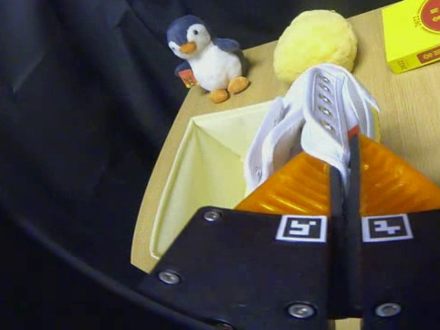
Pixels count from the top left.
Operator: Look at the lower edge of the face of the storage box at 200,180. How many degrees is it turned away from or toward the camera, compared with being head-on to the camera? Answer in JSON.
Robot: {"direction": "toward", "degrees": 2}
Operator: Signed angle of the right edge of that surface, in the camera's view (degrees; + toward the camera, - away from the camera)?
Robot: -44
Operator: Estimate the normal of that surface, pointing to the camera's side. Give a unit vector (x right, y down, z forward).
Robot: x=0.74, y=-0.07, z=-0.66
